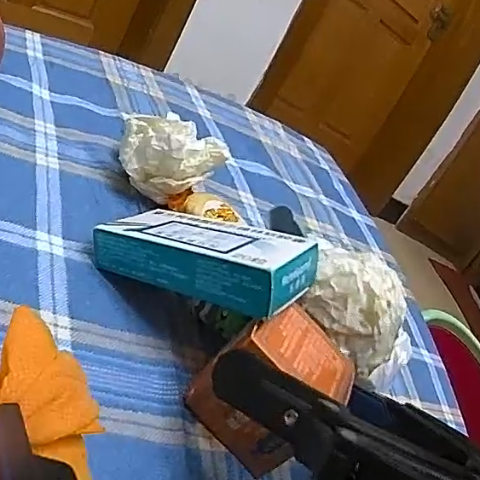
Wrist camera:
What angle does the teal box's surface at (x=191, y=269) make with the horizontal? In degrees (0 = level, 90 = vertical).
90 degrees

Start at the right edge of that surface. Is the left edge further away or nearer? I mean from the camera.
Further away

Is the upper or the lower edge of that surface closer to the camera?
Upper

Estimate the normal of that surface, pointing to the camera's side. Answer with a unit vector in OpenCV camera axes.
(-0.50, 0.17, -0.85)

